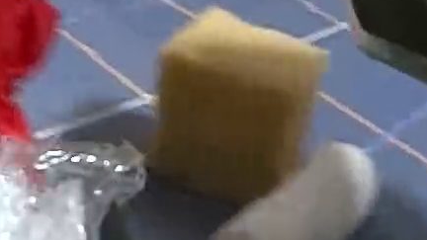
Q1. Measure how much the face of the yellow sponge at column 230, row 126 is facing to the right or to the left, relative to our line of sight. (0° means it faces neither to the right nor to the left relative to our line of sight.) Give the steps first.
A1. Normal (right, down, forward): (-0.34, 0.52, -0.79)
Result: to the left by 22°

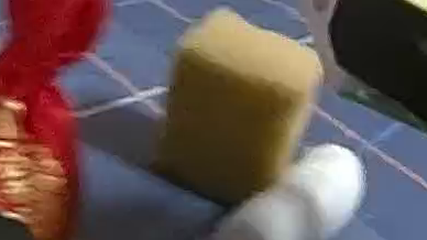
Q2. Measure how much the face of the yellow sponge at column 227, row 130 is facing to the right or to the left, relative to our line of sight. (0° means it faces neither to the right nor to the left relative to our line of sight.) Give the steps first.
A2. Normal (right, down, forward): (-0.30, 0.49, -0.82)
Result: to the left by 19°

